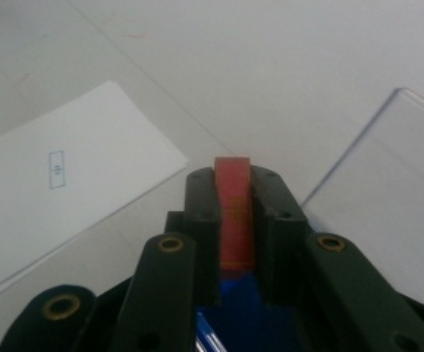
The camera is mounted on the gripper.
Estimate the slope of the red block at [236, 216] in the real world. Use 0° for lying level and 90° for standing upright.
0 degrees
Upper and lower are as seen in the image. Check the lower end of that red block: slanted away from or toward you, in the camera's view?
toward me
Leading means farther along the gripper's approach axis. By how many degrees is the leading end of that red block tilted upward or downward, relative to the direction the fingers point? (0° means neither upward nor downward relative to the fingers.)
upward by 42 degrees
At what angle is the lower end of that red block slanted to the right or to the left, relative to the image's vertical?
to the right by 2 degrees
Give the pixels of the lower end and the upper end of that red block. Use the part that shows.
[238, 277] and [234, 156]
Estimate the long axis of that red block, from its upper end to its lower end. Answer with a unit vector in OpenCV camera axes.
(-0.01, 0.87, -0.50)
